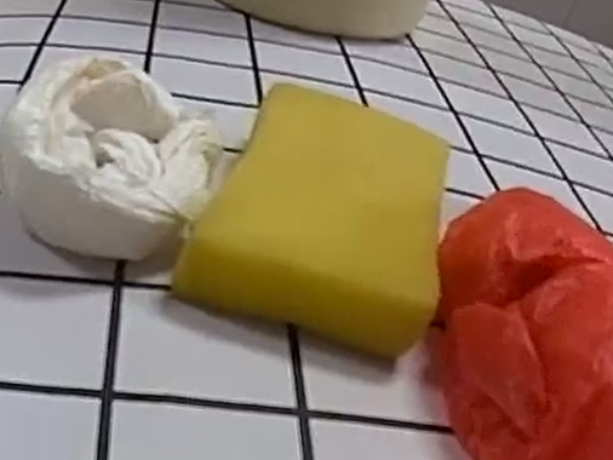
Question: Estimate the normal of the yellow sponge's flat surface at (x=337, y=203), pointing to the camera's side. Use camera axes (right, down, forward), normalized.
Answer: x=0.25, y=-0.76, z=-0.60

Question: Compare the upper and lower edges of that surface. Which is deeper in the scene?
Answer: upper

